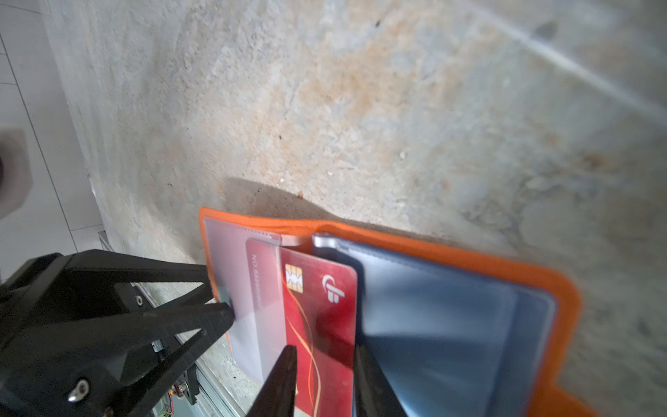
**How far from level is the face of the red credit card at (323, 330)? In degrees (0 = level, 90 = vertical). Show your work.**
Normal (right, down, forward): (-0.48, 0.24, -0.84)
Up: (-0.58, 0.22, -0.79)
Result: 6°

